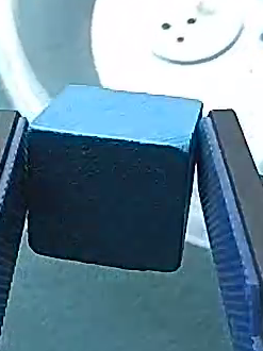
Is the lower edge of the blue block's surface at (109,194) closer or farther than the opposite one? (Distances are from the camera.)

Farther

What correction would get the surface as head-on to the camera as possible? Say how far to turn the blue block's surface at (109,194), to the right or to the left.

Turn it right by 11°

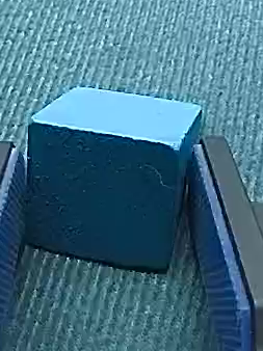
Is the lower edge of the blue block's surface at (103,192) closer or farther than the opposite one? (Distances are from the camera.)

Farther

